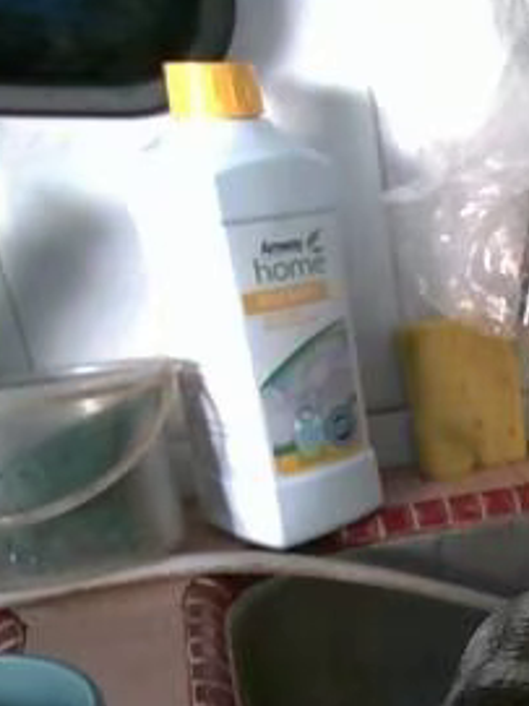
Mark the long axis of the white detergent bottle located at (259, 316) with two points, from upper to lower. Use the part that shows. (215, 63) and (299, 543)
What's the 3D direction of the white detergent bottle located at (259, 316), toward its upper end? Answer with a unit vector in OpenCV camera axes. [-0.13, -0.98, -0.18]
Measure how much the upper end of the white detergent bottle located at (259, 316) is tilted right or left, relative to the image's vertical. 10° left
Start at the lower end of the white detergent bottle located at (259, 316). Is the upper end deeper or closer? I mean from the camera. closer
